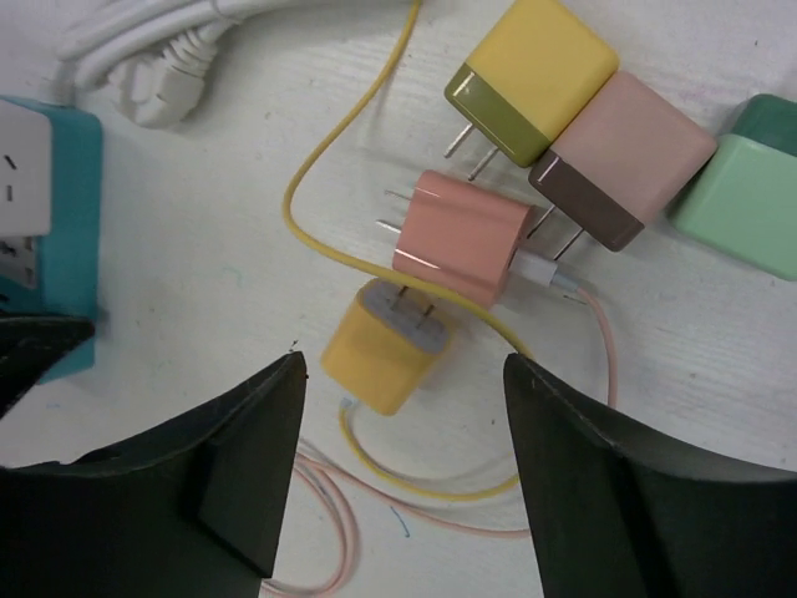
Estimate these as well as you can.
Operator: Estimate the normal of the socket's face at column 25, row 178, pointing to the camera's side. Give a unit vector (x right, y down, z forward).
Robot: (0.91, 0.29, -0.30)
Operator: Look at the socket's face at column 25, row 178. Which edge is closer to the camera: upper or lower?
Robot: Upper.
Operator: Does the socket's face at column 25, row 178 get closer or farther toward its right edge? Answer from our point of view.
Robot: Farther.
